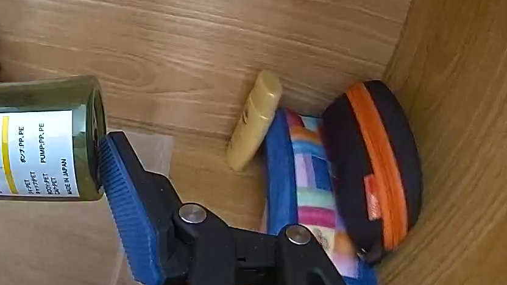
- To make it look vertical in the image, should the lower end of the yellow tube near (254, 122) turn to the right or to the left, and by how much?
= turn it 24 deg to the right
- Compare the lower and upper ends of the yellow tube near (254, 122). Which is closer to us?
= the upper end
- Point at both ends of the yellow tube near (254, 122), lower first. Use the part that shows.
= (232, 169) and (274, 73)
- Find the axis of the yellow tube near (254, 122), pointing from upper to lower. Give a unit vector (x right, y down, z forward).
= (-0.35, 0.71, 0.61)
